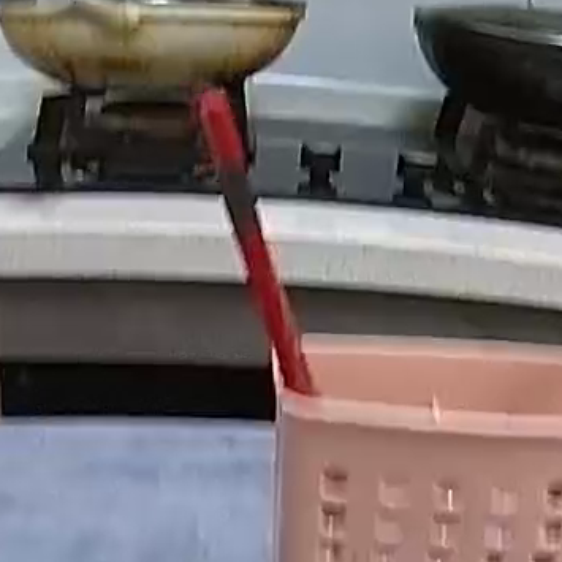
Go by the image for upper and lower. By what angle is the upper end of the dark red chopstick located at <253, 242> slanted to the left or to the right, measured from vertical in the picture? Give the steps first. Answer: Ends: upper <204, 87>; lower <301, 398>
Result: 17° left.
